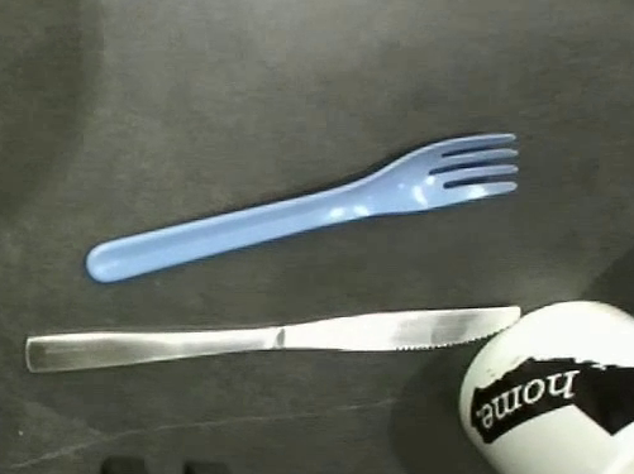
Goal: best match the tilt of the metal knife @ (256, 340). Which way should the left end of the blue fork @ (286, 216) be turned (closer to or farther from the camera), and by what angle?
turn it closer to the camera by 5 deg
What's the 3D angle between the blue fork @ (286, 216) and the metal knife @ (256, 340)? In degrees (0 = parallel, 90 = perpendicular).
12 deg
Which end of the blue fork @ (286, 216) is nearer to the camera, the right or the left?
the left end
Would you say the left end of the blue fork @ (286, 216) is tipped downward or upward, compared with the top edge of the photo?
downward
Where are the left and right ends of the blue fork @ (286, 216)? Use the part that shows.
(87, 269) and (517, 154)
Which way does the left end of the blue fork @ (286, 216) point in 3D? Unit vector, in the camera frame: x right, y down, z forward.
x=-0.95, y=0.23, z=-0.19
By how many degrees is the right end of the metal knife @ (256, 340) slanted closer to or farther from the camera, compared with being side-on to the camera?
farther from the camera by 13 deg
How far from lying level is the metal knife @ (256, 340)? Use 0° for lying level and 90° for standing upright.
0 deg
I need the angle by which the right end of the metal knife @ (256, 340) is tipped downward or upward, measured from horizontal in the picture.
upward by 4 deg
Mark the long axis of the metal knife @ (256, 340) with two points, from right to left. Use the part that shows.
(519, 322) and (26, 355)
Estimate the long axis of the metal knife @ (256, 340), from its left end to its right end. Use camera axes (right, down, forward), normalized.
x=0.96, y=-0.04, z=0.28
